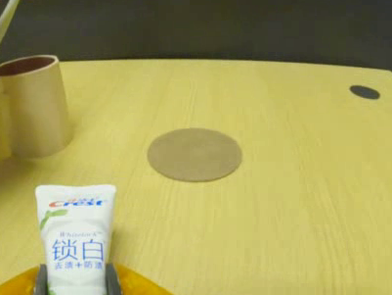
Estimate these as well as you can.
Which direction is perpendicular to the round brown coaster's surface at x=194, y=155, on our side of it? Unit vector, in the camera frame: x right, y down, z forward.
x=0.03, y=-0.82, z=-0.58
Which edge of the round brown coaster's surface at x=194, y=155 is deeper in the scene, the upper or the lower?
Upper.
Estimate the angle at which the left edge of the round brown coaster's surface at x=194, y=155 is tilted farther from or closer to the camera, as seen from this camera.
3 degrees closer.
